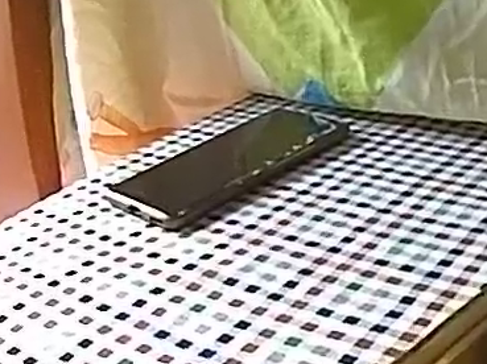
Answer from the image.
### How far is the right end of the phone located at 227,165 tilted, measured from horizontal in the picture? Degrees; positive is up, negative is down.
26

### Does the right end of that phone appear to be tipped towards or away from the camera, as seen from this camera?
away from the camera

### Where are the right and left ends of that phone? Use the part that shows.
341,112 and 117,221

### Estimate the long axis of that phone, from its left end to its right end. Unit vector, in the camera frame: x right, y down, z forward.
[0.75, -0.36, 0.56]

